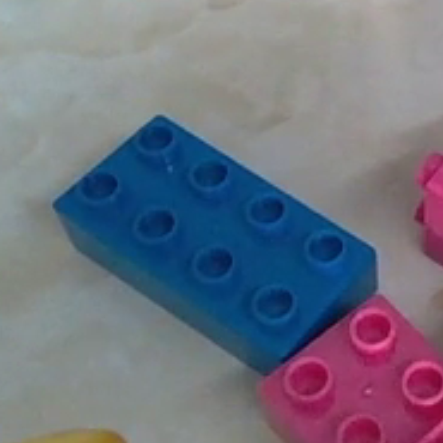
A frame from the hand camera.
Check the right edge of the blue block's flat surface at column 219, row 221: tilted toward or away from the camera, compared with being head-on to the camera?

Toward.

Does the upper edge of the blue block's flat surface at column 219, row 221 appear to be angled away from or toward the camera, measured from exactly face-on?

Away.

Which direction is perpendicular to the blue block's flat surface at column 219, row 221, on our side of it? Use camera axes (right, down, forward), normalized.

x=-0.16, y=-0.51, z=-0.85

